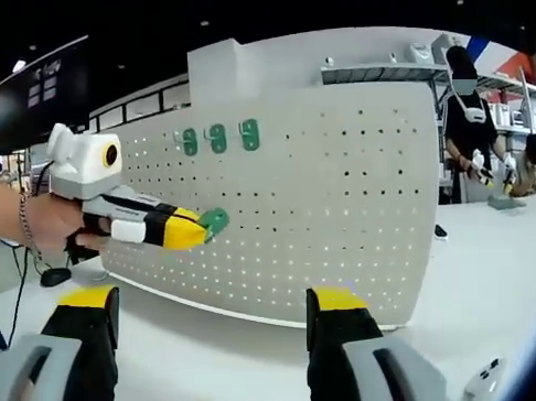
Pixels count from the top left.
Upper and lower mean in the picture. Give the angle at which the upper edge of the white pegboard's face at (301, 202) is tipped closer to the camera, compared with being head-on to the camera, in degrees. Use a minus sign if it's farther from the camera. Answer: 13
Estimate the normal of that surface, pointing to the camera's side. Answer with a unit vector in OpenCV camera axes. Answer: [-0.27, 0.21, -0.94]
